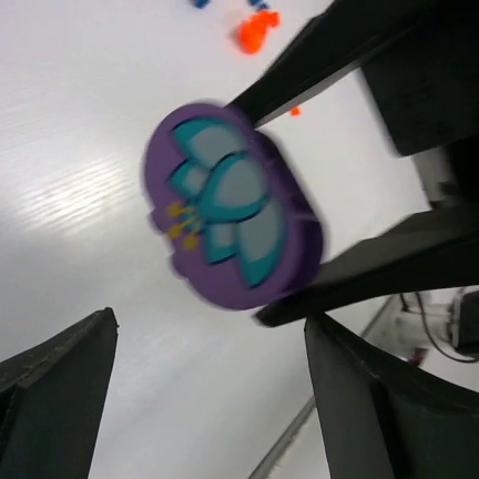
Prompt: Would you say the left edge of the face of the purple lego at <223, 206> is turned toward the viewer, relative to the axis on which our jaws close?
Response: Nope.

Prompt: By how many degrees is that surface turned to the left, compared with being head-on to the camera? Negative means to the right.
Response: 28

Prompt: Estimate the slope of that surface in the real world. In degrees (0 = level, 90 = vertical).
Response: 68 deg.

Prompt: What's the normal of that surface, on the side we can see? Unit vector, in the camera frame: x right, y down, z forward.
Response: [-0.43, 0.00, -0.90]

